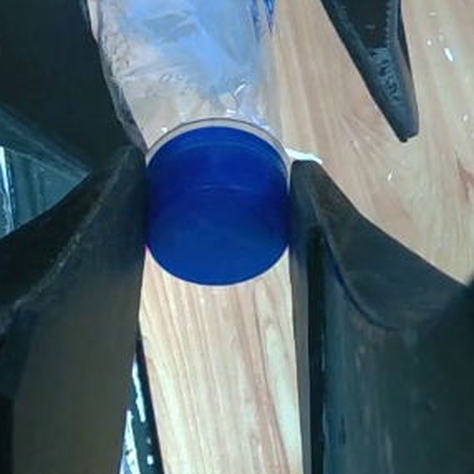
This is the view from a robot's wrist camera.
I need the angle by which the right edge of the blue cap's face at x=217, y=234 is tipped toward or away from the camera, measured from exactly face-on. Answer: Away from the camera by 2 deg.
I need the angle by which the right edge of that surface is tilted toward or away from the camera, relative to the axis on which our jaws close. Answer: Away from the camera by 4 deg.
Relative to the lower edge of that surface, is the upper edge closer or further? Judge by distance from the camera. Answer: Closer.
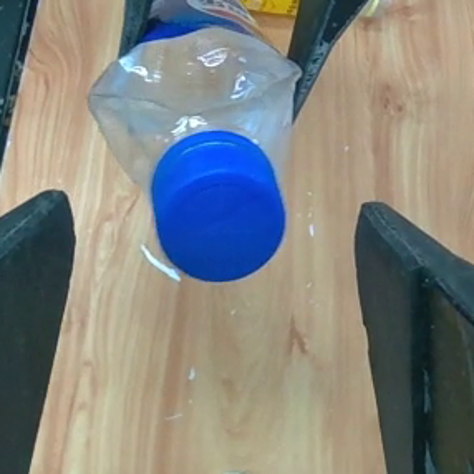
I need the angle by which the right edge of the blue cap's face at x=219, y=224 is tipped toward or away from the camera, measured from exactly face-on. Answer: Away from the camera by 11 deg.
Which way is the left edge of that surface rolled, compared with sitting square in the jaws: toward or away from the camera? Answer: Toward the camera.
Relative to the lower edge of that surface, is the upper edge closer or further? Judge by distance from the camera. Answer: Closer.
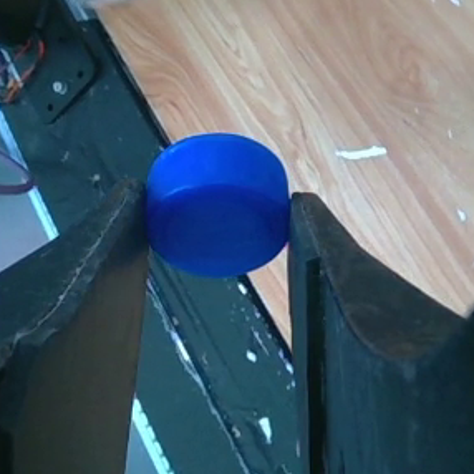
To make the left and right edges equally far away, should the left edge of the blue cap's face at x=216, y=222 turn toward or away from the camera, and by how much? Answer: Turn it toward the camera by 2 deg.
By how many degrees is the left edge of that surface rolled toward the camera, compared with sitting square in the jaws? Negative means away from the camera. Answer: 1
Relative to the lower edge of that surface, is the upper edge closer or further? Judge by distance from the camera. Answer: Closer.
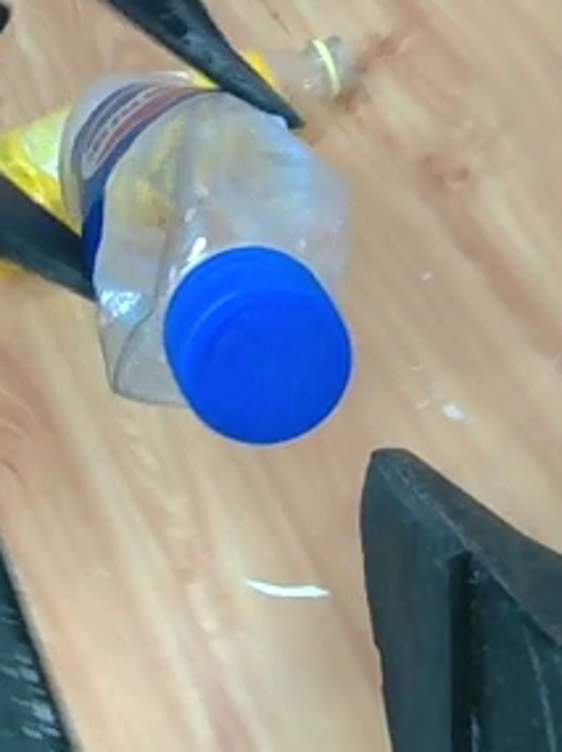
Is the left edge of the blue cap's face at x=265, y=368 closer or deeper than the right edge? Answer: Closer.
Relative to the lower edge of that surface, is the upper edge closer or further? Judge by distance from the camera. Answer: Closer.
